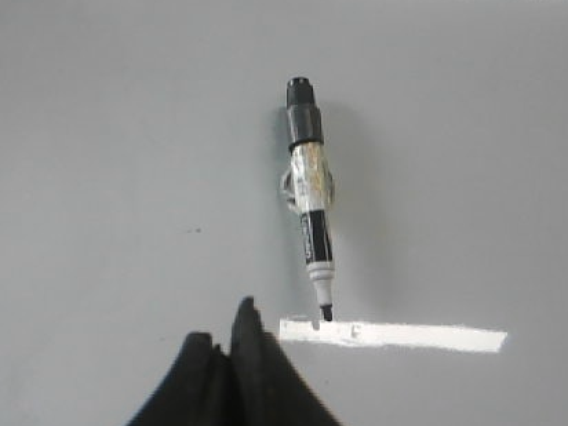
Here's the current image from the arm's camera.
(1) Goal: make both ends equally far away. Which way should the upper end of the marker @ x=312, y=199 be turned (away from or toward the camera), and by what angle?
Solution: turn it toward the camera by 15 degrees
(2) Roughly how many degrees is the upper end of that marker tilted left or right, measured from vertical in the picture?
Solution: left by 7 degrees
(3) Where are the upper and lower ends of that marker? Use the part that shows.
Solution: x=297, y=77 and x=327, y=320
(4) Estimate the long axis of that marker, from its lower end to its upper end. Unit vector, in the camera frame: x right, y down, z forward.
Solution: x=-0.11, y=-0.97, z=0.23
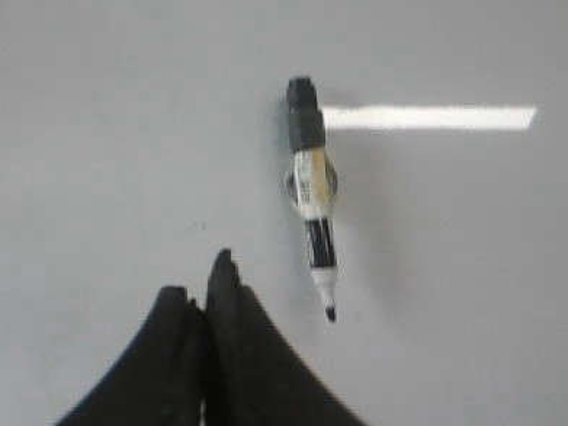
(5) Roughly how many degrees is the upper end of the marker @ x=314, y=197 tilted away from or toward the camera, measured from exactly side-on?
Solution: toward the camera by 4 degrees
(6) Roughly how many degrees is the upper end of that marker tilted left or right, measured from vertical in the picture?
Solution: left by 7 degrees
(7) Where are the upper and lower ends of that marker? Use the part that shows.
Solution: x=298, y=77 and x=330, y=321
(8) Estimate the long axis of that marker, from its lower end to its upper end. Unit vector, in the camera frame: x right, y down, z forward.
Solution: x=-0.13, y=-0.99, z=-0.09
